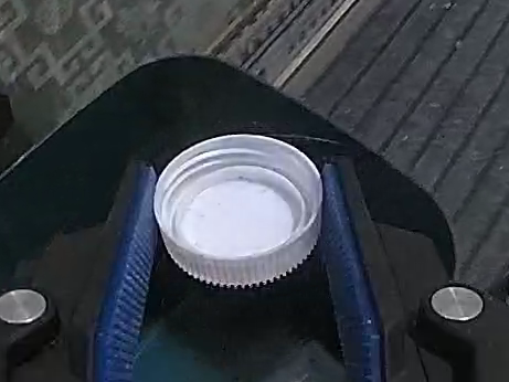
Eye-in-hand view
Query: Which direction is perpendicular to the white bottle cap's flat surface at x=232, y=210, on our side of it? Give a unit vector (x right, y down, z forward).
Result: x=-0.05, y=-0.46, z=-0.89
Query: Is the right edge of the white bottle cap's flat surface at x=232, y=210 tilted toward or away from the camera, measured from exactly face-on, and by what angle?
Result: toward the camera by 5°
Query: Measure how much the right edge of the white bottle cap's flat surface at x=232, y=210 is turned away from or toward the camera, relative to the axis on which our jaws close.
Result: toward the camera by 4°
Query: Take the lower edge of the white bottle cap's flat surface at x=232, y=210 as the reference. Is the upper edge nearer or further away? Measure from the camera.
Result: further away
